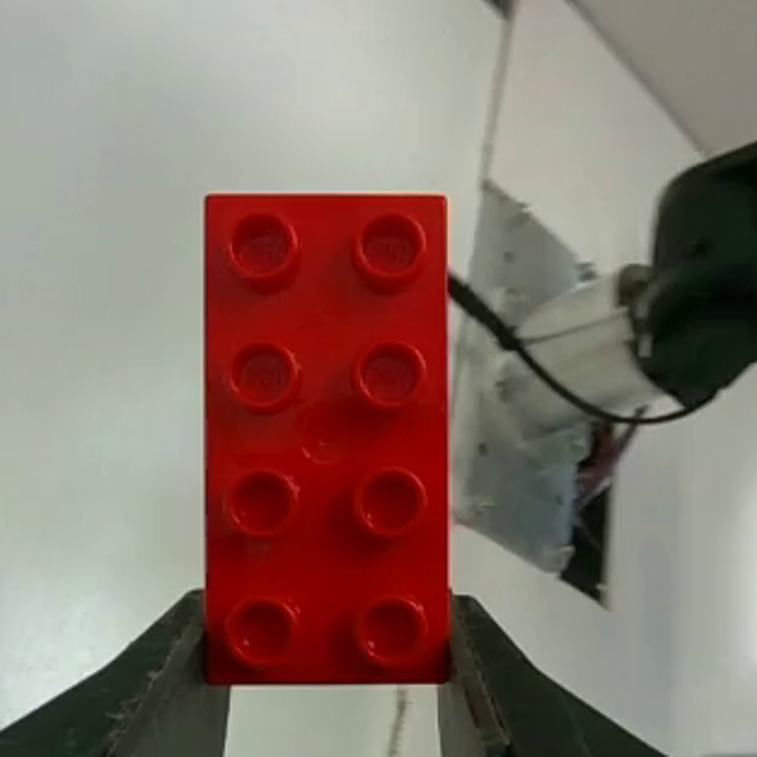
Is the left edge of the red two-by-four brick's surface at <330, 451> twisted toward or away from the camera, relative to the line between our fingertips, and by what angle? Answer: 0°
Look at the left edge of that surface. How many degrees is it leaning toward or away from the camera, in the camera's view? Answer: 3° away
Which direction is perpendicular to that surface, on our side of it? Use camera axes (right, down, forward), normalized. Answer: (0.00, -0.13, -0.99)
